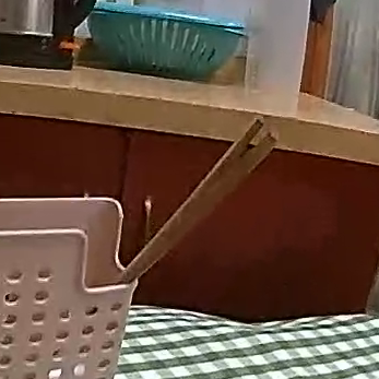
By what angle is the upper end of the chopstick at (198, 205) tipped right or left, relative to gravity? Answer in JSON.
{"direction": "right", "degrees": 34}
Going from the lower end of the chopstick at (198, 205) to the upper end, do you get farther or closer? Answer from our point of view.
closer
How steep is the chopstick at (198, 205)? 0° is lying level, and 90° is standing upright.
56°
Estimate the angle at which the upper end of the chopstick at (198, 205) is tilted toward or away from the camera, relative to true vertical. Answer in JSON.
{"direction": "away", "degrees": 3}
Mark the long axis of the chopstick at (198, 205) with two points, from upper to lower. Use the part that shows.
(271, 128) and (123, 281)
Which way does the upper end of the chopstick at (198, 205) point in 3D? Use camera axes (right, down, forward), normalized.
[0.69, -0.71, -0.15]
